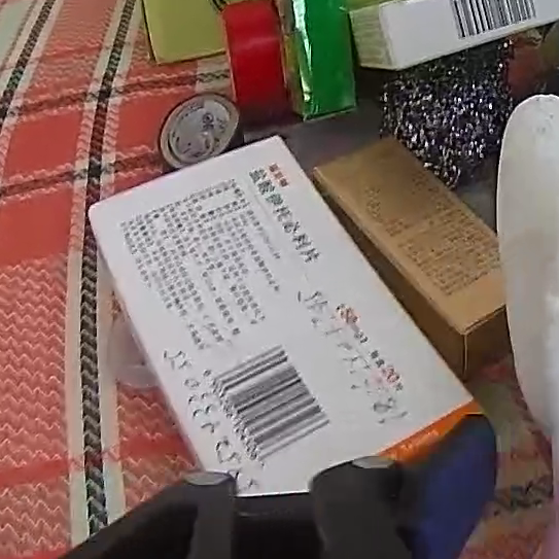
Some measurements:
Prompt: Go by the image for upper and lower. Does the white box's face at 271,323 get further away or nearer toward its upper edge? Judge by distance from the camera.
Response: Further away.

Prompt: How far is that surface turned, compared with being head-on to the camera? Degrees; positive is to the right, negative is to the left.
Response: -21

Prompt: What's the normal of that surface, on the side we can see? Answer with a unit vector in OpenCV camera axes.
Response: x=-0.30, y=-0.51, z=-0.81

